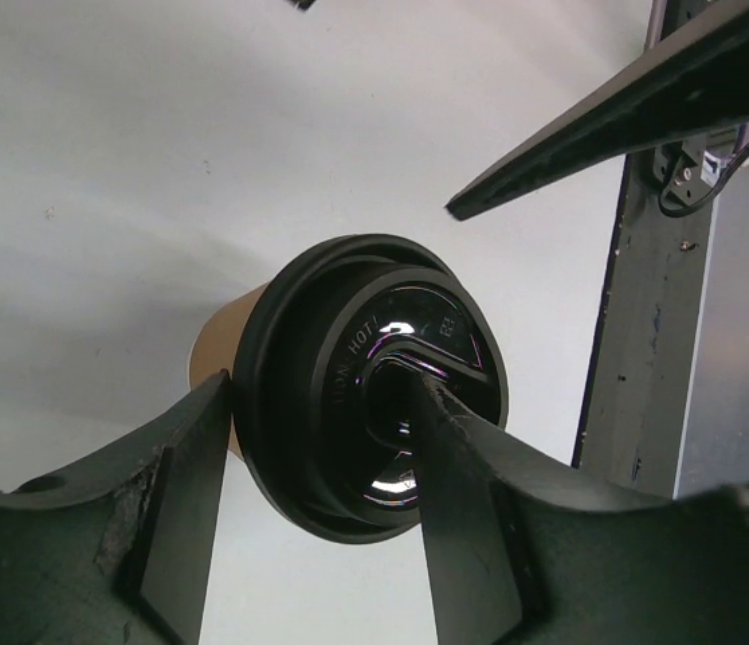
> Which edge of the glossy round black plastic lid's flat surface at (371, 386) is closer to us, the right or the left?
left
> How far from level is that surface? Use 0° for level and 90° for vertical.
3°
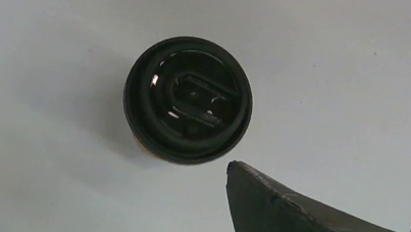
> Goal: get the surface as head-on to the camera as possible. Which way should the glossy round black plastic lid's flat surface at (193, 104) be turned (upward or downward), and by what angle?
turn it down by 14°
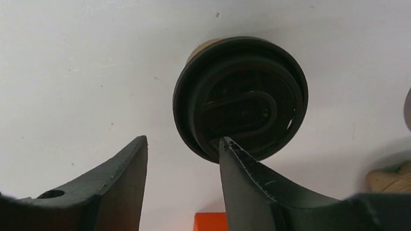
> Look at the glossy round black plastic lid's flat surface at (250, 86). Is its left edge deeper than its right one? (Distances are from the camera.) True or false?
false
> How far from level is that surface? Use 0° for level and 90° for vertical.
3°
